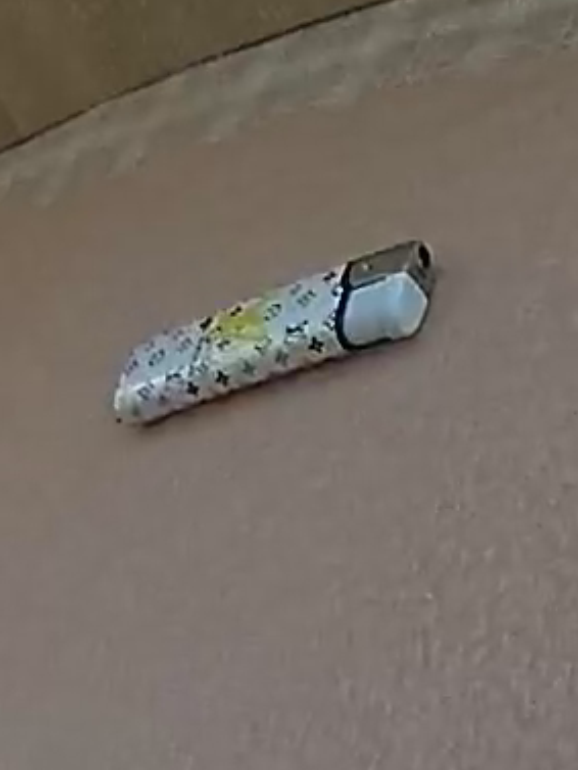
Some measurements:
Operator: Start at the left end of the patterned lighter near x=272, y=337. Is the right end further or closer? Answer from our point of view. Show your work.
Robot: Ends: right x=438, y=280; left x=109, y=403
Axis, left to right (right, down, forward): [0.77, -0.23, -0.59]
Result: Closer.
